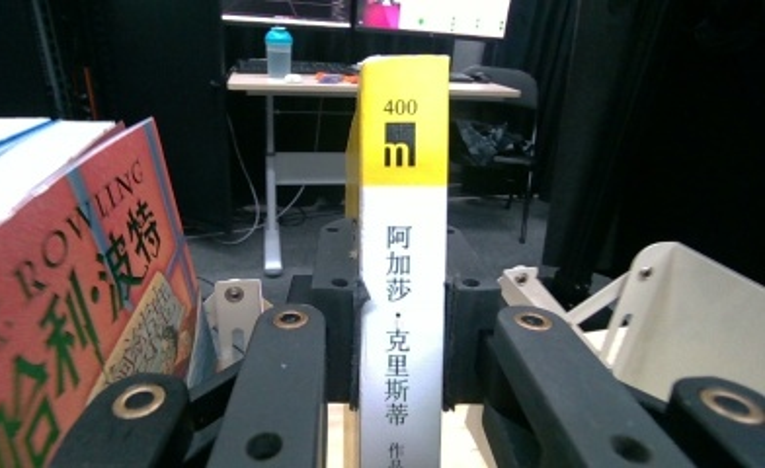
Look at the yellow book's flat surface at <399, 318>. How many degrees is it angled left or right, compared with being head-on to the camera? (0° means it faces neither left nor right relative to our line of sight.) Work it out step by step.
Normal (right, down, forward): [0.10, 0.10, -0.99]
Result: 8 degrees right
